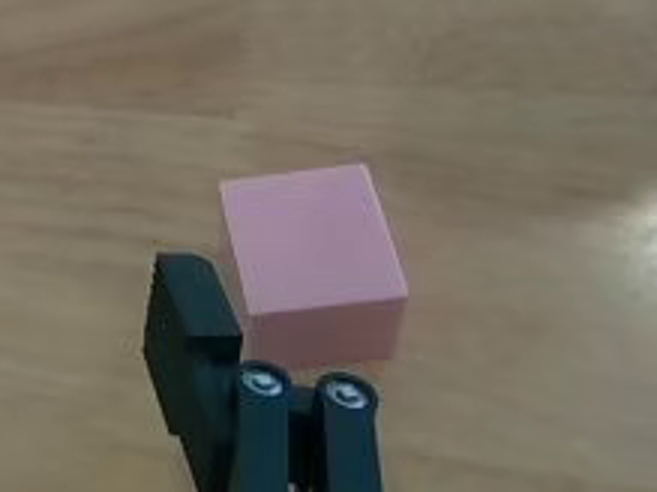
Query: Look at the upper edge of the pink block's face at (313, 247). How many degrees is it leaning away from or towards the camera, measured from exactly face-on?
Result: away by 30 degrees
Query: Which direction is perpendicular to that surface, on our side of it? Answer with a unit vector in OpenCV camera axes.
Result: (0.02, -0.50, -0.87)
